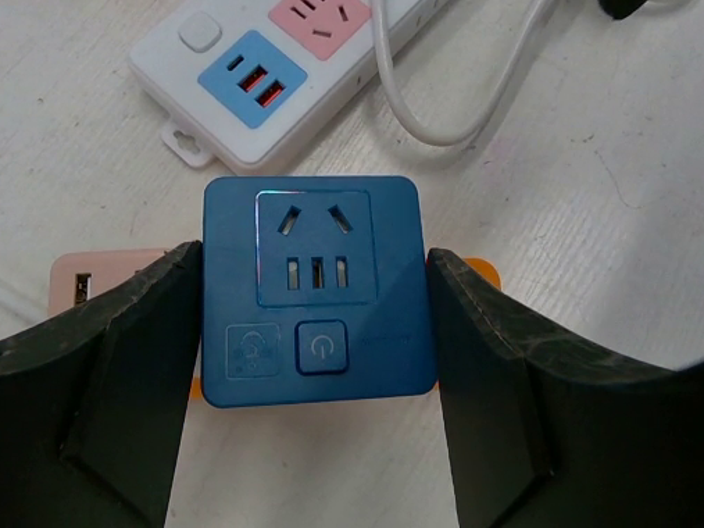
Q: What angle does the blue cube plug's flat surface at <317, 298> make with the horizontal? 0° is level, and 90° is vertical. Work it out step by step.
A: Normal (right, down, forward): [0.14, -0.23, -0.96]
Up: [0.06, -0.13, -0.99]
Result: 8 degrees
